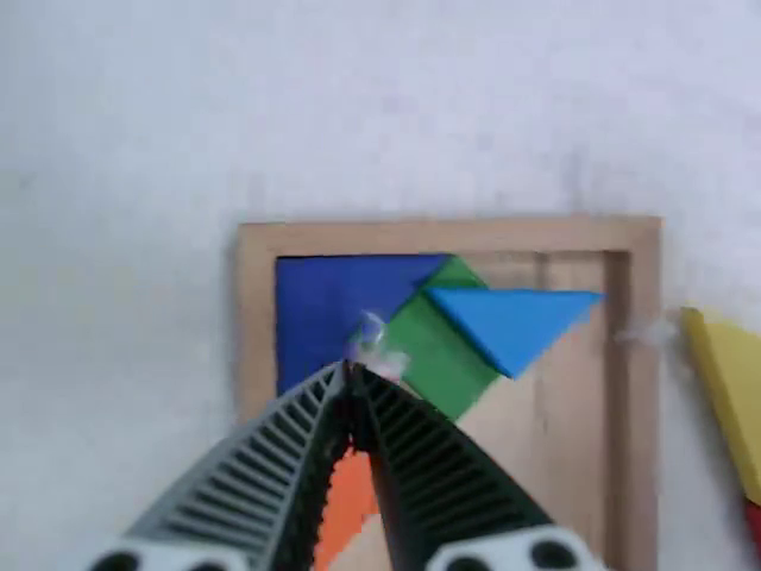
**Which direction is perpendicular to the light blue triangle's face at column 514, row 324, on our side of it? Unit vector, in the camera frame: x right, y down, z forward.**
(0.23, -0.10, -0.97)

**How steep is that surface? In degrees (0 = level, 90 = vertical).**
12°

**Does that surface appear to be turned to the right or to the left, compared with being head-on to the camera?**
To the right

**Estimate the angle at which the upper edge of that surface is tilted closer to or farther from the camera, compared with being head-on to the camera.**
2° farther from the camera

